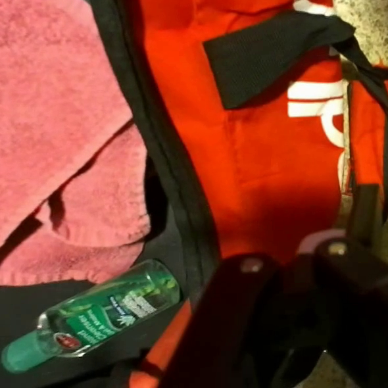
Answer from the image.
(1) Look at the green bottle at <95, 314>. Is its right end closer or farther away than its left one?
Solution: closer
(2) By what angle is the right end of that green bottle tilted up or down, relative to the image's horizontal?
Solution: 29° up
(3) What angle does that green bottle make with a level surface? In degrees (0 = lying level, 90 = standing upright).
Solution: 2°
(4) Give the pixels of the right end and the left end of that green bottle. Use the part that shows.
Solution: <172, 273> and <2, 365>
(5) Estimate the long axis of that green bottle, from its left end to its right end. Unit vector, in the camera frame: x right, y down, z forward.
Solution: (0.79, -0.46, -0.40)
